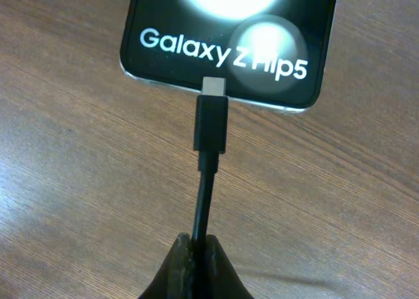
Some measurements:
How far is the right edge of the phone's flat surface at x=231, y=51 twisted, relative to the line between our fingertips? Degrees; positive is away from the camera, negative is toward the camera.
1
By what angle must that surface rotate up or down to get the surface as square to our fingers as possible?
Turn it 26° down.
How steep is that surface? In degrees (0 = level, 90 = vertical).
10°.
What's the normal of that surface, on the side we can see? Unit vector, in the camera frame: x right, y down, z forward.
[0.04, -0.02, -1.00]
